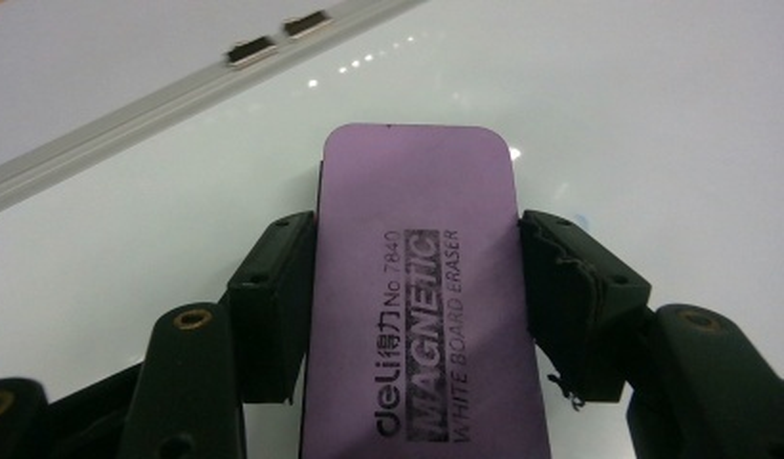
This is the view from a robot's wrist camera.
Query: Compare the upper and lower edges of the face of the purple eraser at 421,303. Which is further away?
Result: upper
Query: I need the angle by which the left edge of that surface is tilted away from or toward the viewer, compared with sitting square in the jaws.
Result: 2 degrees toward
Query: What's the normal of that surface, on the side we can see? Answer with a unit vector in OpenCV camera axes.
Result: x=0.06, y=-0.42, z=-0.90
